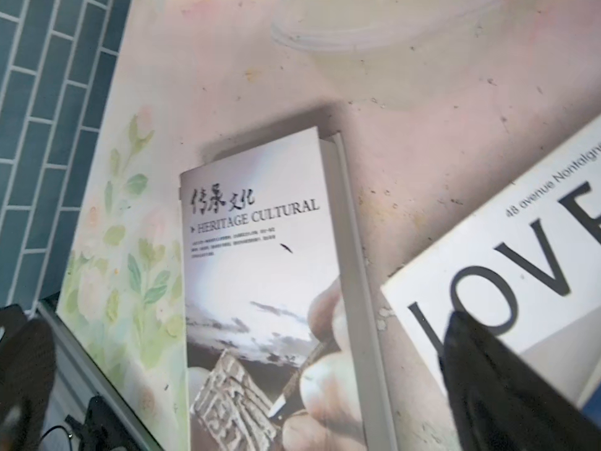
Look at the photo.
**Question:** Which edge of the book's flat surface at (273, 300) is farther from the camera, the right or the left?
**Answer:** left

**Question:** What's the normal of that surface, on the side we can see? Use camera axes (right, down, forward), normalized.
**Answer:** (-0.58, 0.01, -0.81)

